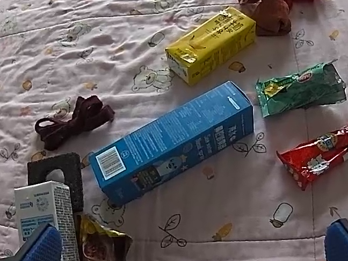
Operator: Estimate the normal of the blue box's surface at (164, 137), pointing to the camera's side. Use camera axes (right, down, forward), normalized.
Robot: [-0.22, -0.58, -0.78]
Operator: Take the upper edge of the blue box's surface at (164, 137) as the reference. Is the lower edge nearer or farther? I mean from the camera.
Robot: Nearer.
